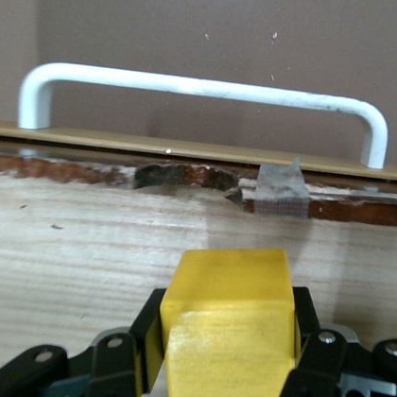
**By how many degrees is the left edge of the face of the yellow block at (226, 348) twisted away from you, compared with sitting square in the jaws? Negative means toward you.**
0

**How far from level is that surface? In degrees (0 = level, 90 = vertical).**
7 degrees

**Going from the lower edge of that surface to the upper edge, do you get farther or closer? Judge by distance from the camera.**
closer

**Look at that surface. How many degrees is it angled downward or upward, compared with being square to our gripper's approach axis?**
3 degrees down

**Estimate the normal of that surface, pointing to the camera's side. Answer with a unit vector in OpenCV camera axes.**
x=-0.14, y=0.23, z=-0.96

